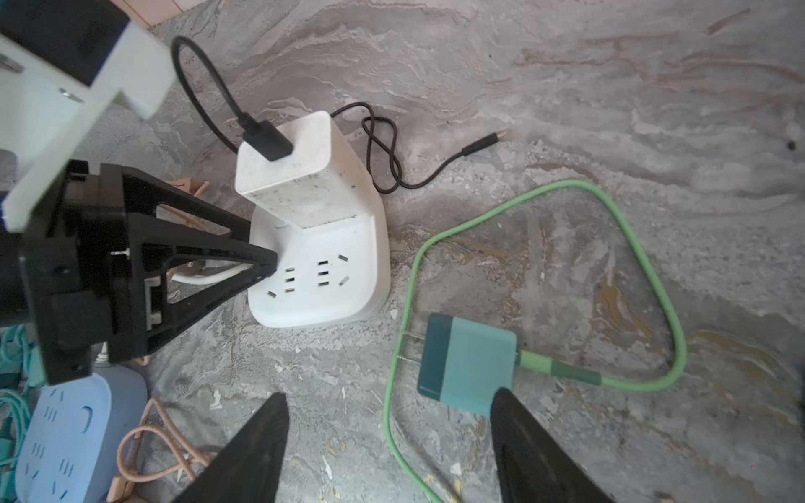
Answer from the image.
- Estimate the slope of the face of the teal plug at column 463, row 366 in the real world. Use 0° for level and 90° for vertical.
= 2 deg
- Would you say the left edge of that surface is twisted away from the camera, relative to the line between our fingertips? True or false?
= true
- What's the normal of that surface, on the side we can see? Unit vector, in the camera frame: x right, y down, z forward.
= x=-0.27, y=-0.27, z=-0.93
